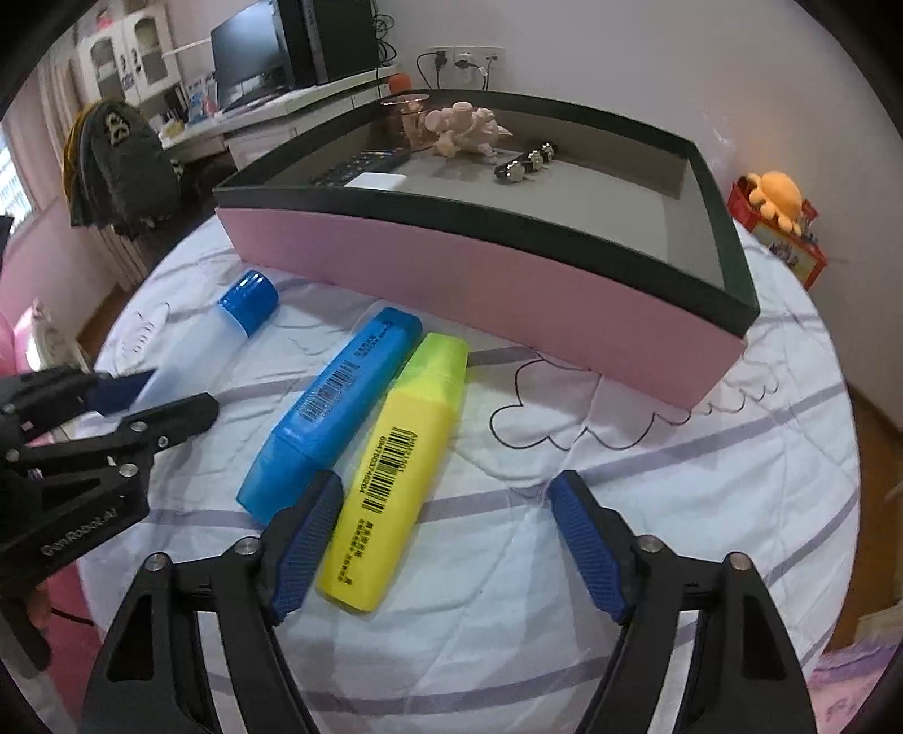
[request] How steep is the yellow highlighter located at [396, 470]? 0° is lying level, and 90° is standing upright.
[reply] 1°.
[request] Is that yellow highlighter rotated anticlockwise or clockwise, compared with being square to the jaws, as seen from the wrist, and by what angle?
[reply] Clockwise by 26°.
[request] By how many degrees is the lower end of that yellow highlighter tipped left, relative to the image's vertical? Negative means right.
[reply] 23
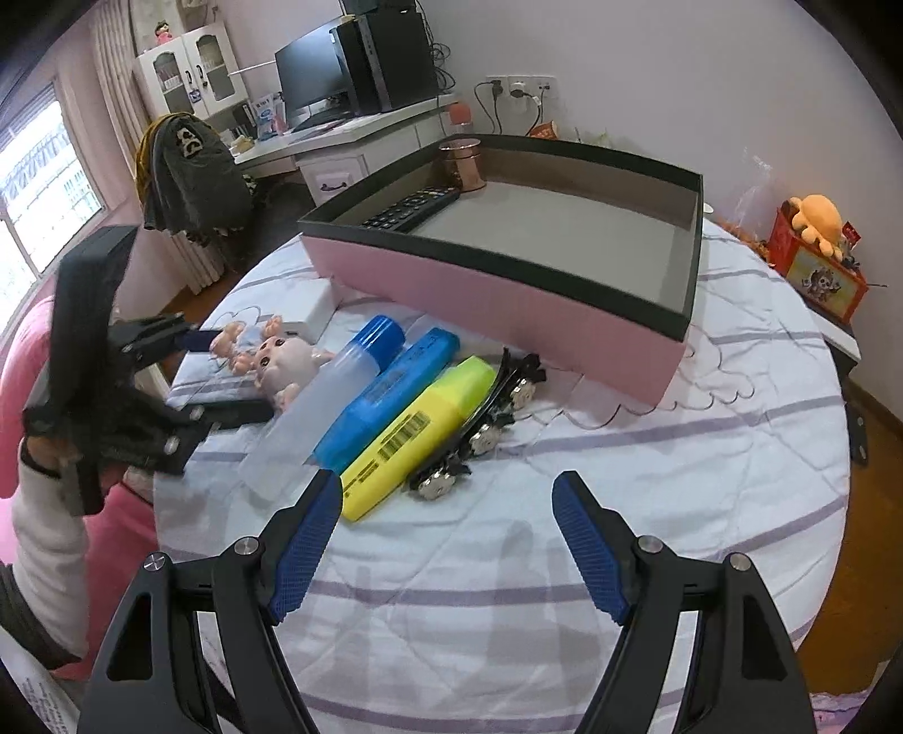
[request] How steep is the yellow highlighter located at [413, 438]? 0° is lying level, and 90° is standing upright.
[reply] 2°.
